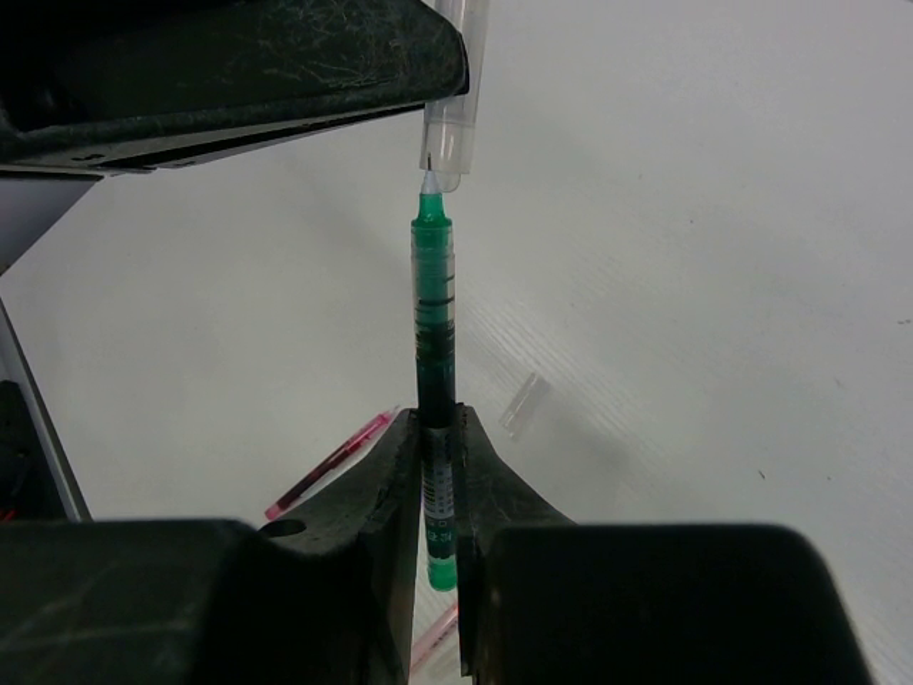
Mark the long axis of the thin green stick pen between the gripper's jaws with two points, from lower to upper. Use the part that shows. column 441, row 590 and column 429, row 170
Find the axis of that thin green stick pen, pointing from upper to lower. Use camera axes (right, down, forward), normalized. [0.01, 0.92, 0.38]
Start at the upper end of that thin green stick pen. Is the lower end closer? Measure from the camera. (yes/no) No
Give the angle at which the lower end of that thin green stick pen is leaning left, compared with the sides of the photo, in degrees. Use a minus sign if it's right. -2
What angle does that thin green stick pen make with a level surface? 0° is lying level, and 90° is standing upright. 41°
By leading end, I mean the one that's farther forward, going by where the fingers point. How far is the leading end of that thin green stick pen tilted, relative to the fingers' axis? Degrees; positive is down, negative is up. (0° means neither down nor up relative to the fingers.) -63
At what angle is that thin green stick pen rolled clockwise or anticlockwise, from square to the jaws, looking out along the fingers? 0°
